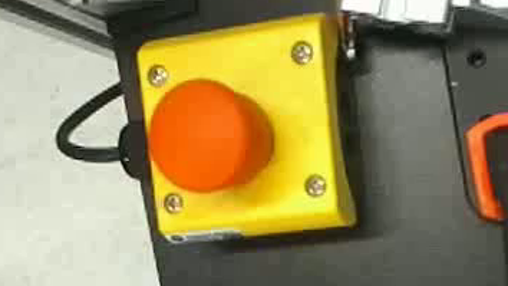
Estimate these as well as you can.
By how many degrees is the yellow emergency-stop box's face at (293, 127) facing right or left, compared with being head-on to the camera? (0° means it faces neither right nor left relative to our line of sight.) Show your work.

Normal (right, down, forward): x=-0.34, y=-0.04, z=-0.94
Result: Left by 18 degrees.

